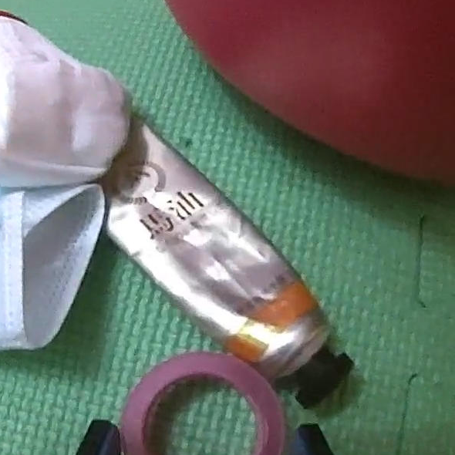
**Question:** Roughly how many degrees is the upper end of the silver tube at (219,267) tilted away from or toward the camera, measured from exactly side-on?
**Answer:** 20 degrees away

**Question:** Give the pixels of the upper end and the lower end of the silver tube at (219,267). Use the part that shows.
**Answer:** (101,147) and (334,391)

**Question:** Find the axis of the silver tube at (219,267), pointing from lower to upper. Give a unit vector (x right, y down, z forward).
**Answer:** [-0.66, -0.66, 0.35]

